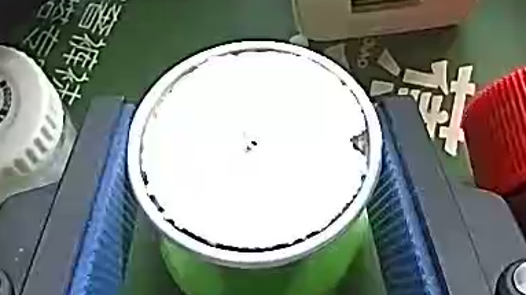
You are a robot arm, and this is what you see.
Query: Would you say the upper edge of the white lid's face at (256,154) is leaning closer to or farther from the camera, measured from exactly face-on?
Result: farther
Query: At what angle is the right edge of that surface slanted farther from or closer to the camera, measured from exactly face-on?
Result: 6 degrees closer
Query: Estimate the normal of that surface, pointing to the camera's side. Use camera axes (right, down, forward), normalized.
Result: x=-0.09, y=-0.46, z=-0.88
